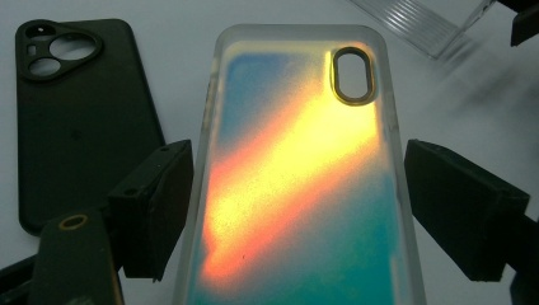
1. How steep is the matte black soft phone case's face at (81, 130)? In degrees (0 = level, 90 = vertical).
2°
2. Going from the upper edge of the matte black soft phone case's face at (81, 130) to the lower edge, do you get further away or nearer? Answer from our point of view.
nearer
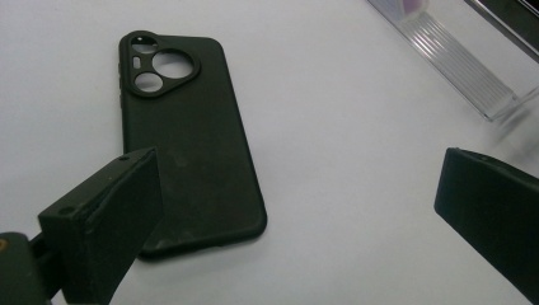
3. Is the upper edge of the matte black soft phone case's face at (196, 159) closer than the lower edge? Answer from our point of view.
no
